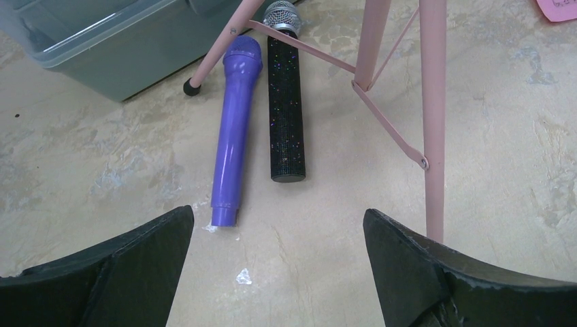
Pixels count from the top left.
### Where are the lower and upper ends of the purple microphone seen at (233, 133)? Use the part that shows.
(222, 226) and (245, 35)

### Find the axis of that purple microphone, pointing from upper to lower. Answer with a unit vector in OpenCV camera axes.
[-0.07, 0.97, -0.22]

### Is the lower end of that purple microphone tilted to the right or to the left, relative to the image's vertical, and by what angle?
Left by 7 deg

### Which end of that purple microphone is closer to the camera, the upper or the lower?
Lower

